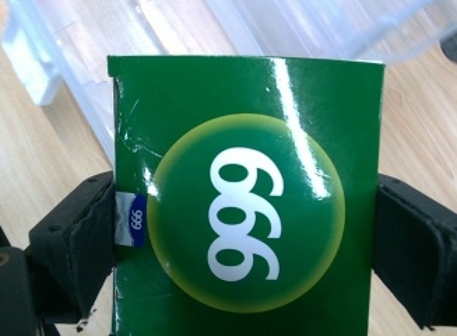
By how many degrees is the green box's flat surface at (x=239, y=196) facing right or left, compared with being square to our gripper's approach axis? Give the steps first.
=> Normal (right, down, forward): [0.03, 0.09, -1.00]
Fingers: [-0.06, -0.31, 0.95]
Result: 2° left
